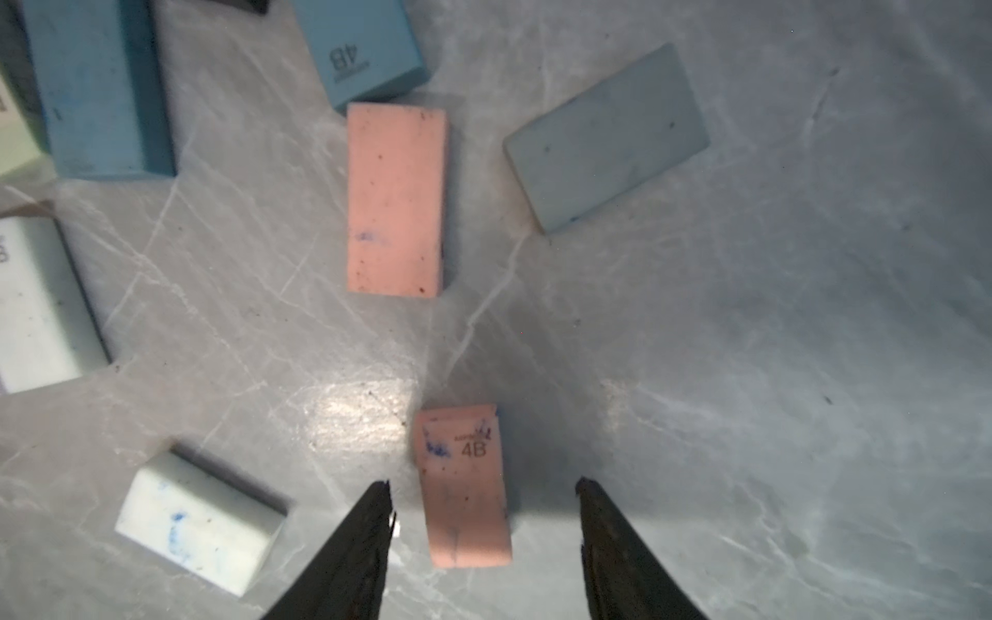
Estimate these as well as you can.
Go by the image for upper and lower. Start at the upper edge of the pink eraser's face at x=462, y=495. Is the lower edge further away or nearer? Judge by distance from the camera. further away
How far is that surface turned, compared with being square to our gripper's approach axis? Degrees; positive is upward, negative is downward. 17
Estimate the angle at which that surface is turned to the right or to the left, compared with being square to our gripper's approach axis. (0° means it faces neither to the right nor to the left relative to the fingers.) 2 degrees left
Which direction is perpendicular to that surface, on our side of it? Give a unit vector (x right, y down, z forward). x=-0.01, y=0.19, z=-0.98
